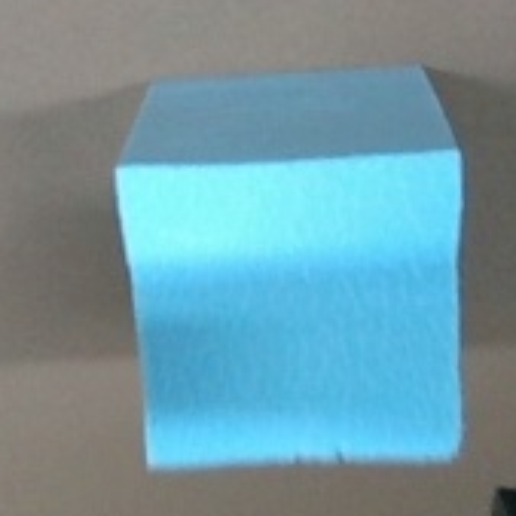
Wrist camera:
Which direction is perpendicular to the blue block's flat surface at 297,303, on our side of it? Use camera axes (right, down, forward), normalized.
(0.02, 0.37, -0.93)
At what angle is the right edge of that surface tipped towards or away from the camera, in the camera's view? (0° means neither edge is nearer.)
3 deg away.
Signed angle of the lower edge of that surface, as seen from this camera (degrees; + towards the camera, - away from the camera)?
-24
